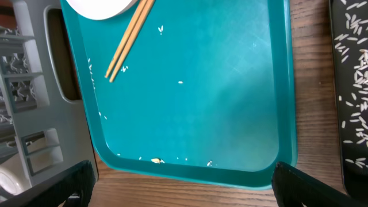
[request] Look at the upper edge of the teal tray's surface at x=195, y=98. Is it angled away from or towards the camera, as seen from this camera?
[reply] towards the camera
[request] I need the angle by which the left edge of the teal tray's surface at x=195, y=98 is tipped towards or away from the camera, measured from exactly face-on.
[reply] away from the camera by 23°
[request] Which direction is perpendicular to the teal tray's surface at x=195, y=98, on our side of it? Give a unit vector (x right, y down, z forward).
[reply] [-0.44, 0.20, -0.87]
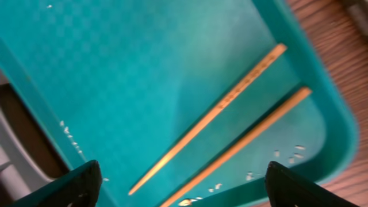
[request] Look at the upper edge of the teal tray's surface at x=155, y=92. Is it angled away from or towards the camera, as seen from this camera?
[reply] towards the camera
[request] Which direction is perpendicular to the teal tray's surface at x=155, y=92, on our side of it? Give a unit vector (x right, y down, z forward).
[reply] [-0.30, 0.24, -0.92]
